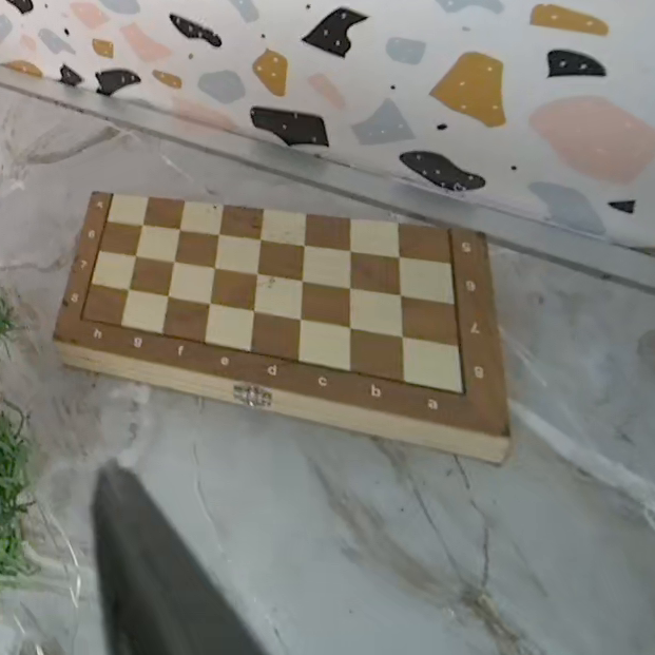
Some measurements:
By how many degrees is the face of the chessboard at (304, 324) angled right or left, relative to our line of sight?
4 degrees right
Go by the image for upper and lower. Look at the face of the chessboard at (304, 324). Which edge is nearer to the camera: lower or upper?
lower
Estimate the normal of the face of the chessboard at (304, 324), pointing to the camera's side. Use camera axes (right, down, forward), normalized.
[0.07, -0.51, -0.86]
